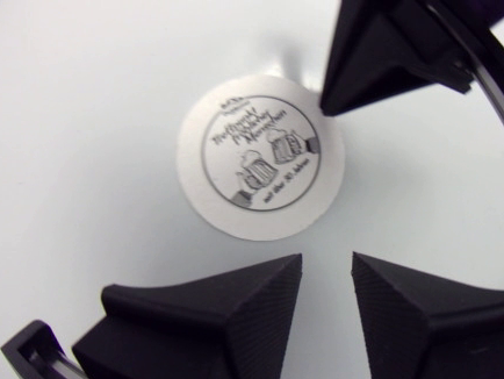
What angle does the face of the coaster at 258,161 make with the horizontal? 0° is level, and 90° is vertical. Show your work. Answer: Normal (right, down, forward): x=0.10, y=-0.15, z=-0.98
Up: x=0.10, y=-0.14, z=-0.98
Result: 0°.
